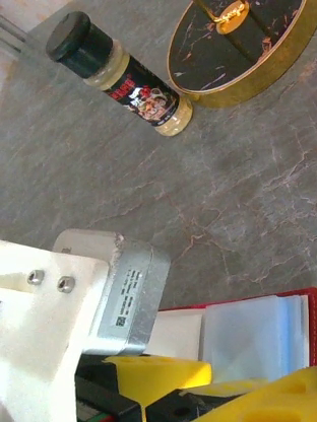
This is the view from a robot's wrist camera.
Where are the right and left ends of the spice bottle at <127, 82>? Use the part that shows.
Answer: <186, 125> and <54, 29>
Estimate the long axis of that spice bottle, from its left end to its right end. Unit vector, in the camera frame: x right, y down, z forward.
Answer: [0.77, 0.39, 0.51]
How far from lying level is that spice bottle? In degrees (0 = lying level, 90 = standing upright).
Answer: 87 degrees.
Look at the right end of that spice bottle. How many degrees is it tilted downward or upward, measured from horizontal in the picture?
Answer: 36 degrees downward.
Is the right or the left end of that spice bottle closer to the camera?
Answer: The left end.
